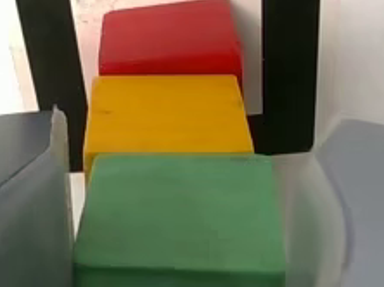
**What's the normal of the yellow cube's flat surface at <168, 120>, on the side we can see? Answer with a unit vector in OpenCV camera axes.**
[0.00, -0.83, -0.56]

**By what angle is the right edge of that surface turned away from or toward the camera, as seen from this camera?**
Toward by 2 deg.

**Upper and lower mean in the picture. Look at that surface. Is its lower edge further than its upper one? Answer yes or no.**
No.

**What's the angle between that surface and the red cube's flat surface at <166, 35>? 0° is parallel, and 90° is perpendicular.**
3 deg.

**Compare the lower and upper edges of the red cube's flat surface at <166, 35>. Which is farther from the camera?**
Upper.

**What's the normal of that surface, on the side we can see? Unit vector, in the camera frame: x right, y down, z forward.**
[-0.05, -0.81, -0.58]

